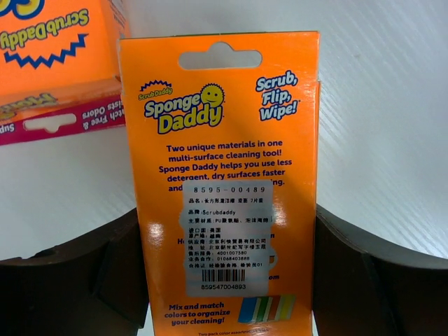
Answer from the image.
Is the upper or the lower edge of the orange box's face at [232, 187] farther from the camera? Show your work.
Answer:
Normal (right, down, forward): [0.02, 0.19, -0.98]
Result: lower
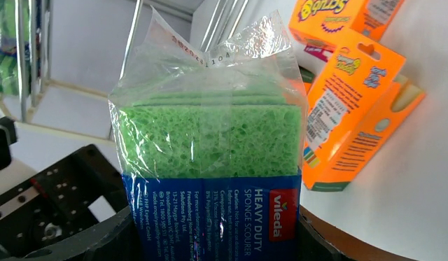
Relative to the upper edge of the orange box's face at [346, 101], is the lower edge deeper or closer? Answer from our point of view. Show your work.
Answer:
Normal (right, down, forward): [-0.87, -0.15, -0.46]
Result: closer
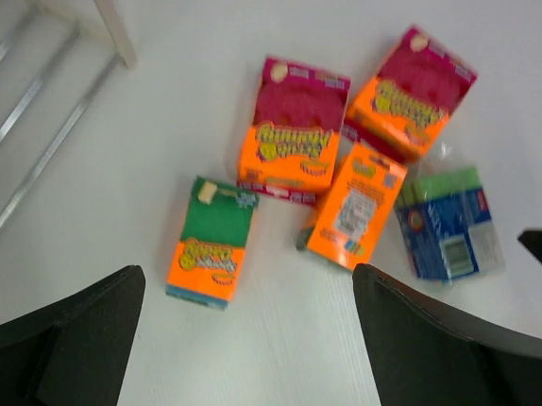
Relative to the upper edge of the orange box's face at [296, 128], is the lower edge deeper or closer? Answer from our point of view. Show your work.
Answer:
Normal (right, down, forward): [0.17, -0.18, -0.97]
Result: closer
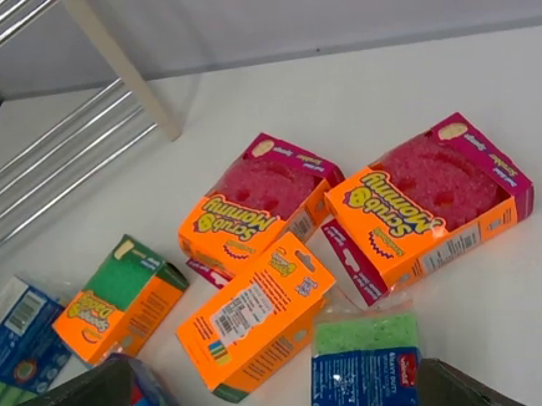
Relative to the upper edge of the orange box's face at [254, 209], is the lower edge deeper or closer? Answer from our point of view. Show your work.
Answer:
Normal (right, down, forward): [-0.37, -0.61, -0.70]
Result: closer
